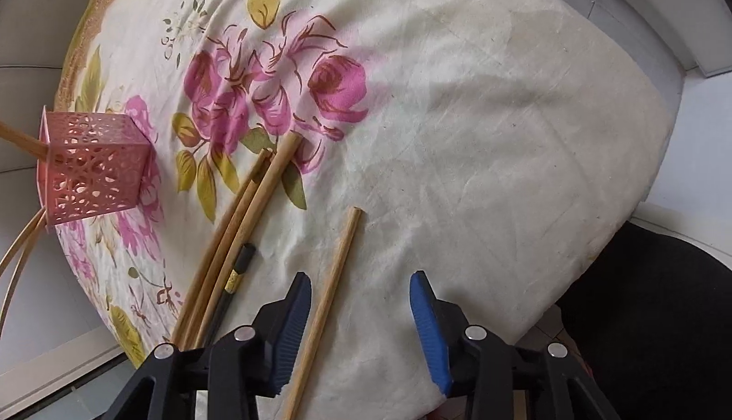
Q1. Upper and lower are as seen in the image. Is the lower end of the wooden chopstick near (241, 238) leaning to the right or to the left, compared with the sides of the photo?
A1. To the left

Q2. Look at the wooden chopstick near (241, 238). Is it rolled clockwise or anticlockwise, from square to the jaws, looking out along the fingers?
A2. Clockwise

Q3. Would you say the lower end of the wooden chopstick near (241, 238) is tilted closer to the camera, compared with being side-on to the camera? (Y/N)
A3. N

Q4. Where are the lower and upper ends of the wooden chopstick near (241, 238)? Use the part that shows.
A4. (194, 347) and (298, 133)

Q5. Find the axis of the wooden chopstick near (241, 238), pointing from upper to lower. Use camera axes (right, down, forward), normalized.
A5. (-0.56, 0.78, 0.28)

